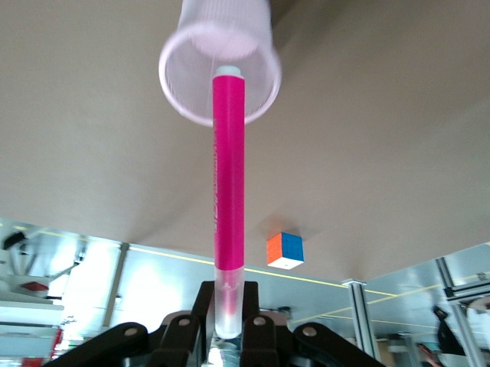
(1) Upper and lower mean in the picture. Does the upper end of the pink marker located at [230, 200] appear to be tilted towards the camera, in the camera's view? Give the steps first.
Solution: Ends: upper [231, 66]; lower [229, 338]
Axis, lower to upper (right, down, forward): (0.02, -0.96, -0.28)
Result: yes
